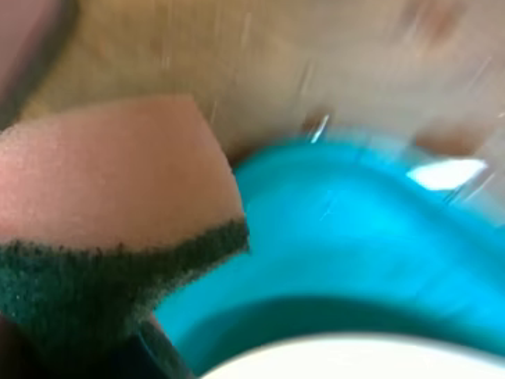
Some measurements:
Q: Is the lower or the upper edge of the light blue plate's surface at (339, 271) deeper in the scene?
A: lower
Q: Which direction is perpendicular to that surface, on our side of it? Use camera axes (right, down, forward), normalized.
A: (0.05, 0.14, -0.99)
